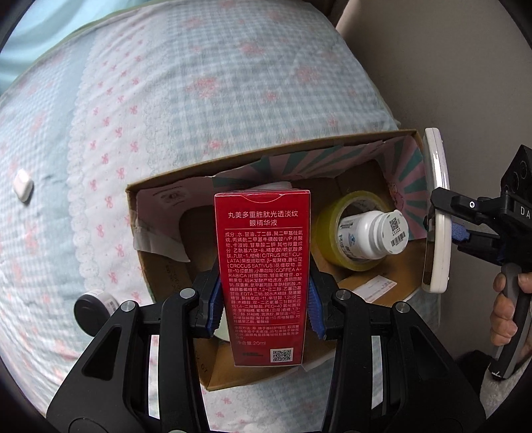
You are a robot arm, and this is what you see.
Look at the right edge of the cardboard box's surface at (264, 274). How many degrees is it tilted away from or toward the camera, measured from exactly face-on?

1 degree away

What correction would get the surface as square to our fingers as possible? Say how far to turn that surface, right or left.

Turn it 1 degree left

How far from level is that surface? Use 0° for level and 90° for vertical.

16 degrees

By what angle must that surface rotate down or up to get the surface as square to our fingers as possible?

Turn it 11 degrees down

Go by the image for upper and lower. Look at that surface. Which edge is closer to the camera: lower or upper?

Upper

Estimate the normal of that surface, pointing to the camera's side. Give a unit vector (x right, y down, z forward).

x=0.03, y=0.13, z=-0.99

